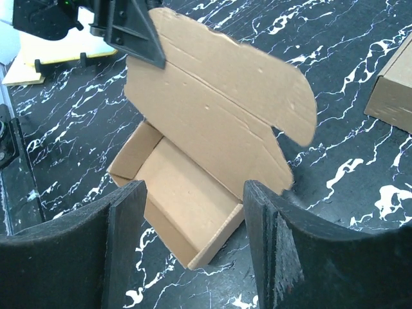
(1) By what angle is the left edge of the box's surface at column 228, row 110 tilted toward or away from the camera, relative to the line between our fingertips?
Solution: Away from the camera by 47°.
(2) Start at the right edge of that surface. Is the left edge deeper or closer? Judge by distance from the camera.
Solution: Deeper.
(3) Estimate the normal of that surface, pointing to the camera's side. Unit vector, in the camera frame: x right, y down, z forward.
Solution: [-0.71, 0.21, -0.67]
